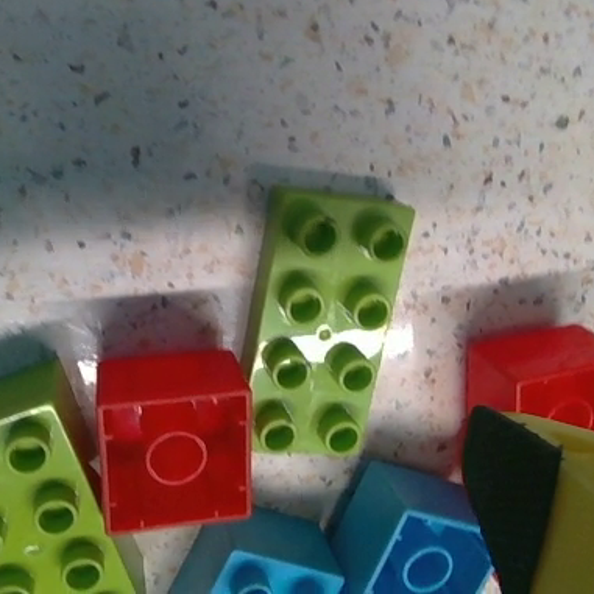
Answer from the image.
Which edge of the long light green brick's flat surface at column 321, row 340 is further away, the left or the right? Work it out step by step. Normal (right, down, forward): (0.30, 0.35, -0.89)
Result: the right edge
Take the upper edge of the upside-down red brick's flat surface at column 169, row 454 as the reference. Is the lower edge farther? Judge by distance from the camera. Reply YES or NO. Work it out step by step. Normal (right, down, forward): (0.29, 0.32, -0.90)
Result: YES
